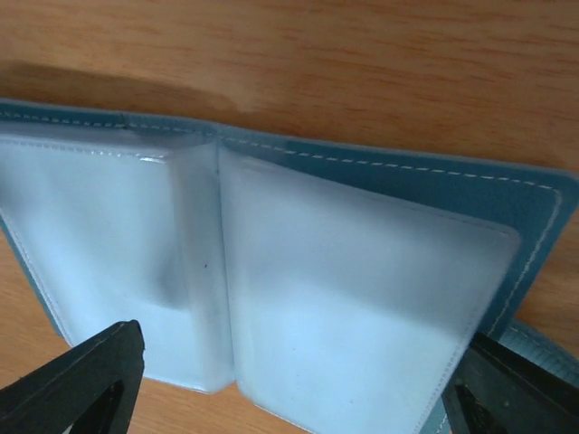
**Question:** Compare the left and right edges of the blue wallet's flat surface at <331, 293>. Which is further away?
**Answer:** left

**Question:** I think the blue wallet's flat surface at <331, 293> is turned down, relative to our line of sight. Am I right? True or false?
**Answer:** true

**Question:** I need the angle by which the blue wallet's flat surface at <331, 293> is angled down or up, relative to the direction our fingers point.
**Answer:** 7° down

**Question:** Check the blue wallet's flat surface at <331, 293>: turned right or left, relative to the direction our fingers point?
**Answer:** left

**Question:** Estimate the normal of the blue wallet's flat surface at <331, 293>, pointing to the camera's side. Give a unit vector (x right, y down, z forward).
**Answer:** [-0.25, 0.53, -0.81]

